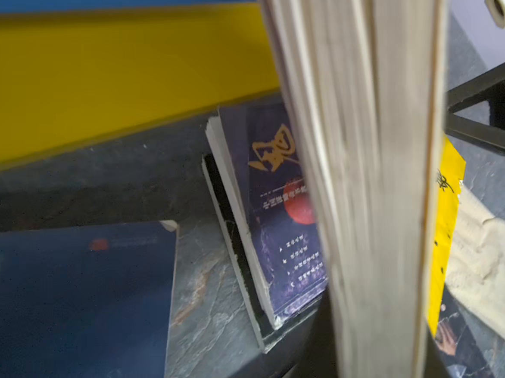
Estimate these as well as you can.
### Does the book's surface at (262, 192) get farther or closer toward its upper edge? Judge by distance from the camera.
Farther.

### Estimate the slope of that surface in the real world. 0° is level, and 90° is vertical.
9 degrees.

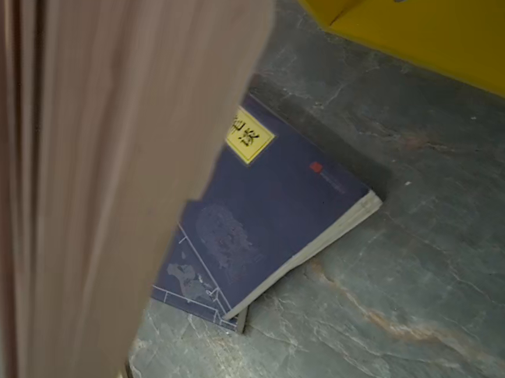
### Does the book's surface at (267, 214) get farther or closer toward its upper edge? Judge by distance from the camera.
Farther.

